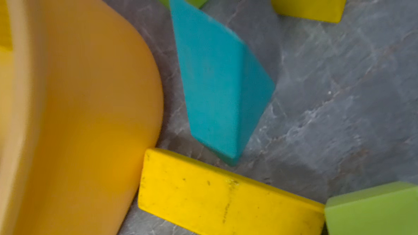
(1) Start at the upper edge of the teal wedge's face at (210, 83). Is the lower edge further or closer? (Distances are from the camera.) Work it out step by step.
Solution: Normal (right, down, forward): (-0.66, 0.52, -0.55)
Result: further
